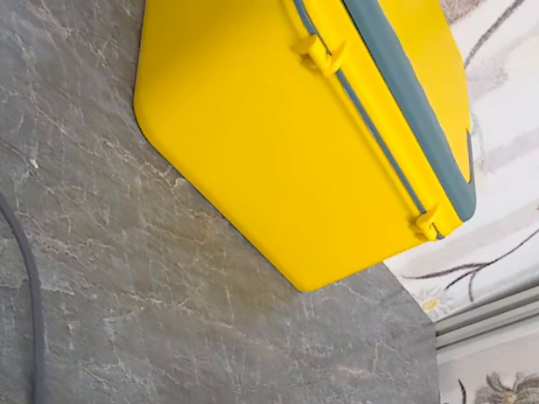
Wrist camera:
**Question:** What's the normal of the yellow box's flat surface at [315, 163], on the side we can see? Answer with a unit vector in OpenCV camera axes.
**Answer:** x=-0.06, y=0.75, z=-0.66

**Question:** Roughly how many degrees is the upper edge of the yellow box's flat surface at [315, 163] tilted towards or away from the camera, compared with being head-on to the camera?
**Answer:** Towards by 46°

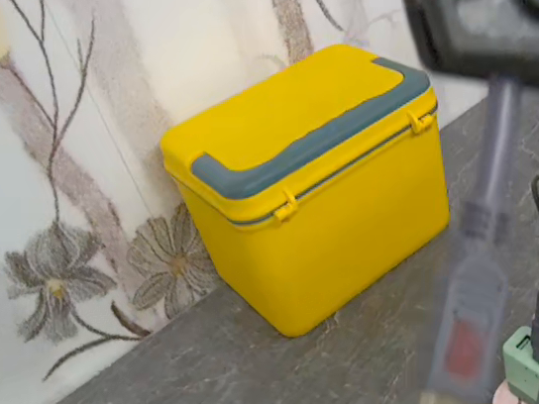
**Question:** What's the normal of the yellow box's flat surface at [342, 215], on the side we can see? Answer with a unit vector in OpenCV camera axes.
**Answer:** x=0.54, y=0.36, z=-0.76

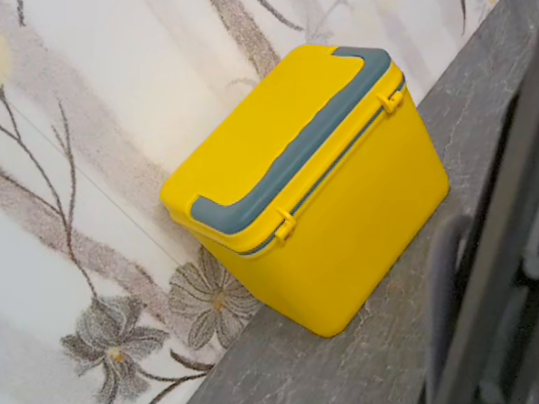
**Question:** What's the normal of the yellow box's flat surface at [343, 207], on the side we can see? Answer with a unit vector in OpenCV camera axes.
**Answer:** x=0.56, y=0.18, z=-0.81

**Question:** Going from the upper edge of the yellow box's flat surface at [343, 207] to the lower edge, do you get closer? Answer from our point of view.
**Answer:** No

